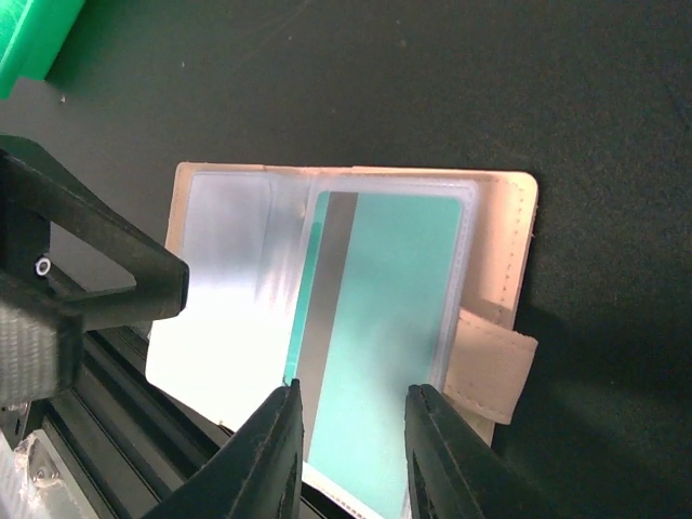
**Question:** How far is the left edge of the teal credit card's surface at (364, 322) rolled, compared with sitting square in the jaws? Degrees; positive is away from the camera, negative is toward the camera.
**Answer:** 37

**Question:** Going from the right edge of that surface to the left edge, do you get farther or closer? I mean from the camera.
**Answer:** farther

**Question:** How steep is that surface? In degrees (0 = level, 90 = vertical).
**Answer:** 3 degrees

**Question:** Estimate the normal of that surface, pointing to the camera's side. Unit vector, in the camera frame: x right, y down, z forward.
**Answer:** (-0.61, -0.08, -0.79)

